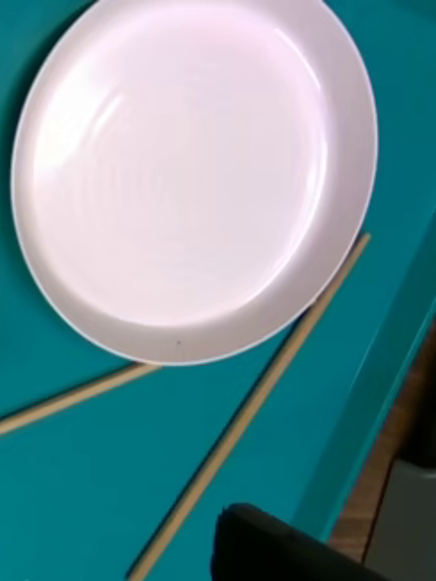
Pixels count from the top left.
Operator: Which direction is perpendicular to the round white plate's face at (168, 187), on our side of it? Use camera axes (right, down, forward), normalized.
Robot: [0.54, 0.20, -0.81]
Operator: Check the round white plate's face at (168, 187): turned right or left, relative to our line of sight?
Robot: right
